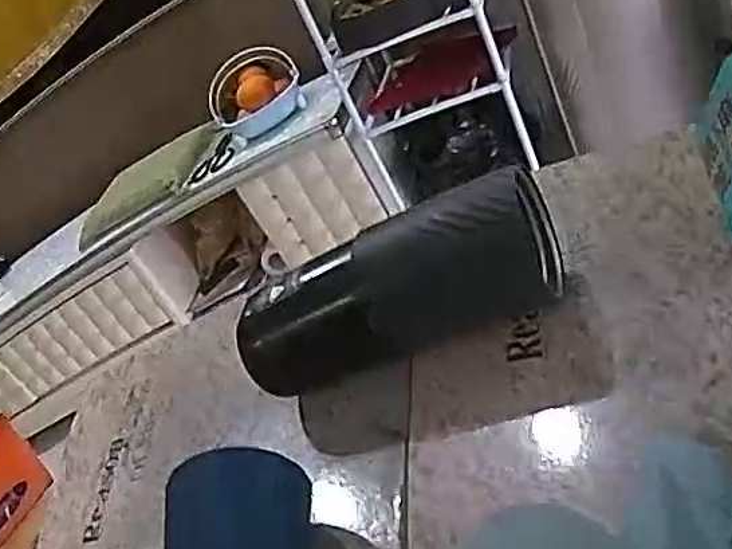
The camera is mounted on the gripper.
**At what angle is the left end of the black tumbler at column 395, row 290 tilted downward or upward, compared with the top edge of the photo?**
Down by 24 degrees

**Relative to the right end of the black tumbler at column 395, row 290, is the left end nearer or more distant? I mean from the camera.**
More distant

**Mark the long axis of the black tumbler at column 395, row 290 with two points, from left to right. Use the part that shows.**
column 244, row 364 and column 550, row 226

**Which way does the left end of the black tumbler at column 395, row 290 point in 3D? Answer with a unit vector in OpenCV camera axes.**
[-0.83, 0.37, 0.41]

